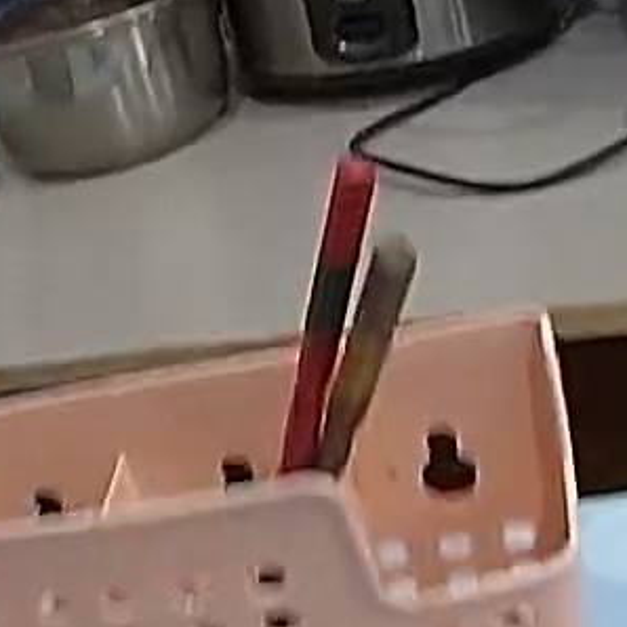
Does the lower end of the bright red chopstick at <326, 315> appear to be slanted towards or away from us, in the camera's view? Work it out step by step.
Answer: Ends: lower <292, 474>; upper <359, 155>
Axis, upper to lower (right, down, forward): x=-0.16, y=0.80, z=0.58
Result: Away
